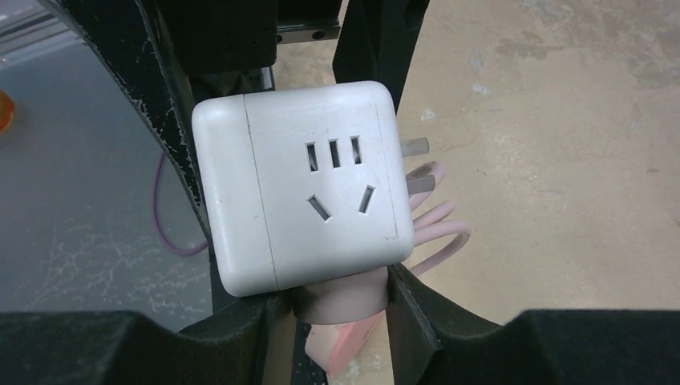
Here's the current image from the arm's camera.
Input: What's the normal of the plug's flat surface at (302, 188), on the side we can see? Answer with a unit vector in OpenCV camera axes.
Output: [0.20, -0.02, -0.98]
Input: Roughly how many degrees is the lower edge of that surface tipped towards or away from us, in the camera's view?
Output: Towards us by 2°.
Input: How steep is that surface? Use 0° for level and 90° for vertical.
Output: 30°.
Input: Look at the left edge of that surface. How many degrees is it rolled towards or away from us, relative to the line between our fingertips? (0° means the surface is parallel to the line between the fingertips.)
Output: Towards us by 12°.
